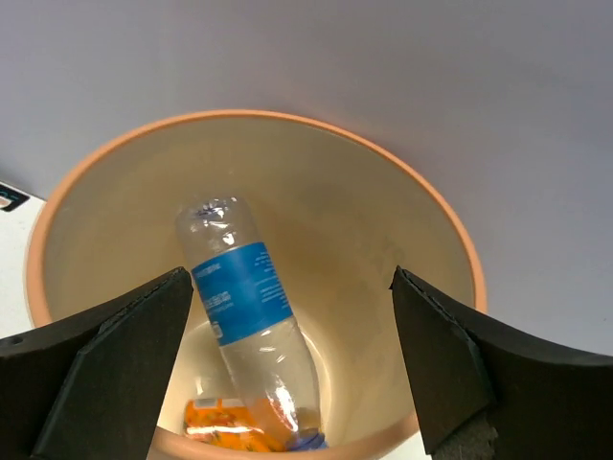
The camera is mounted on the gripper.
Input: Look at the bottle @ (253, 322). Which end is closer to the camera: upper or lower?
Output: The lower end.
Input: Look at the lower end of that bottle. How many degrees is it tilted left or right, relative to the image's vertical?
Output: 21° right.
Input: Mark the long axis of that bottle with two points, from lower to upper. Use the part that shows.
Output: (304, 457) and (207, 200)
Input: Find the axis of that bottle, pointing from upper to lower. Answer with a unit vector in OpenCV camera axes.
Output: x=0.39, y=0.87, z=-0.30
